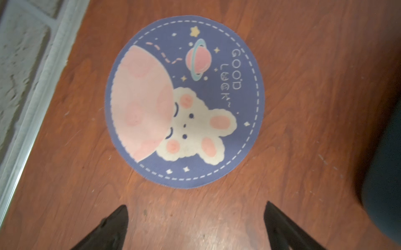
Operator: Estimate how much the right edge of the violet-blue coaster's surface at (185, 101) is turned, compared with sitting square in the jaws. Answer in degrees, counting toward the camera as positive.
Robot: 5
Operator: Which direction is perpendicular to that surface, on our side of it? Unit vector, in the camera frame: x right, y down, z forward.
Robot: (-0.06, -0.03, -1.00)
